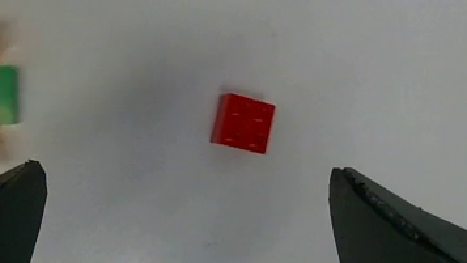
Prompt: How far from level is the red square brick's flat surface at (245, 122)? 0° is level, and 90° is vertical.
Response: 2 degrees

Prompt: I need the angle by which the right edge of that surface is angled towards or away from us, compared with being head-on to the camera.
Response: Away by 20 degrees

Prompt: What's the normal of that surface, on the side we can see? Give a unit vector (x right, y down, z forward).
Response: (0.32, 0.01, -0.95)

